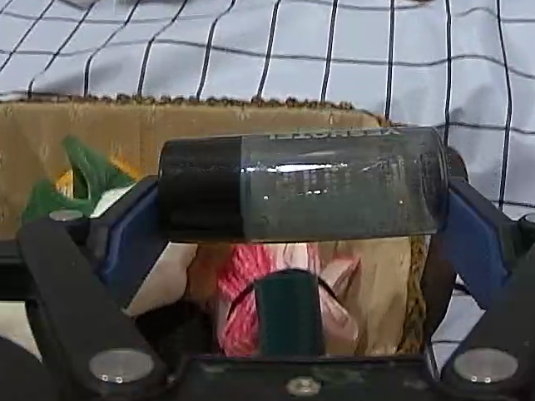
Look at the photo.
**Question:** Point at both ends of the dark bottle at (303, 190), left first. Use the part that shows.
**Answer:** (158, 195) and (448, 180)

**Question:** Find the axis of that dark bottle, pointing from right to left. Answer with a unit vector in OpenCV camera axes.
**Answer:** [-0.99, 0.04, 0.11]

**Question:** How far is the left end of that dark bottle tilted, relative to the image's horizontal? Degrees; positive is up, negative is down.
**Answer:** -3

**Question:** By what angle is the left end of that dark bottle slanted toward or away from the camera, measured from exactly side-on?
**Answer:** 3° away.

